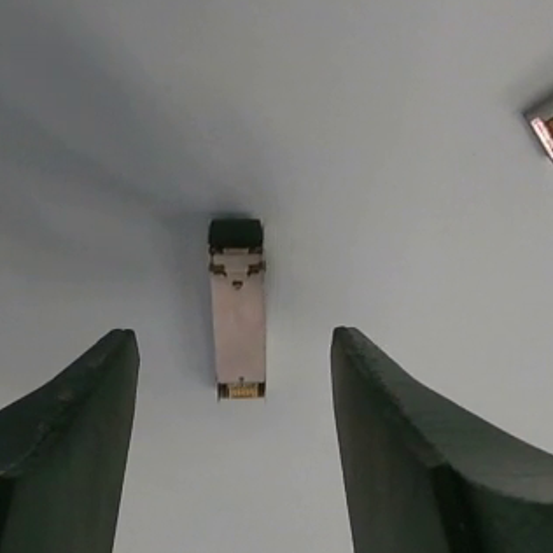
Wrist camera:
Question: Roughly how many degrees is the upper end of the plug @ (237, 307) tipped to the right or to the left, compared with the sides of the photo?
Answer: To the left by 3°.

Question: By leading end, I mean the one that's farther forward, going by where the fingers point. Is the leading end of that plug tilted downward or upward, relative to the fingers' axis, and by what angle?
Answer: Upward by 75°.

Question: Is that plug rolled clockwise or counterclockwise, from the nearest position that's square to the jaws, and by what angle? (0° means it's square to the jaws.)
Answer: Counterclockwise by 2°.

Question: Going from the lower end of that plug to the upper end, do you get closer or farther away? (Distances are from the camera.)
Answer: Closer.

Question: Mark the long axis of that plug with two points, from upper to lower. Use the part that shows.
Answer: (232, 217) and (242, 398)

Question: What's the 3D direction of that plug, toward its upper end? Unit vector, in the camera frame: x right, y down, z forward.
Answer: (-0.01, -0.80, -0.59)

